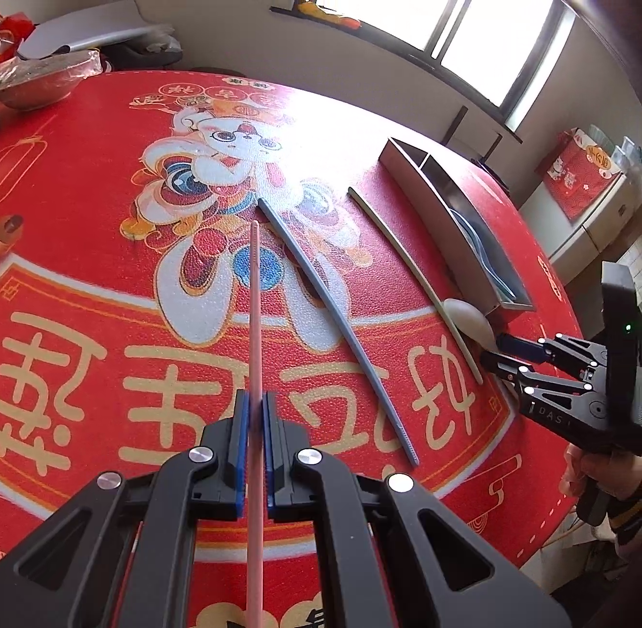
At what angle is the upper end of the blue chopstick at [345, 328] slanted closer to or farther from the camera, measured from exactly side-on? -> 14 deg farther.
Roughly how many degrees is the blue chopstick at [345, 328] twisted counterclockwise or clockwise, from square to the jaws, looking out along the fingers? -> 31 deg CCW.
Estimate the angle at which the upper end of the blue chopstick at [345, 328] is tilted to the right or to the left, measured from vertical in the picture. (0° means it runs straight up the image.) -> 30 deg left.
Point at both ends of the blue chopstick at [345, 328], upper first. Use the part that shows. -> [260, 198] and [417, 465]
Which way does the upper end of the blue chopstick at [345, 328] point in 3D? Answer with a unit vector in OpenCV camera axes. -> x=-0.49, y=-0.83, z=0.26
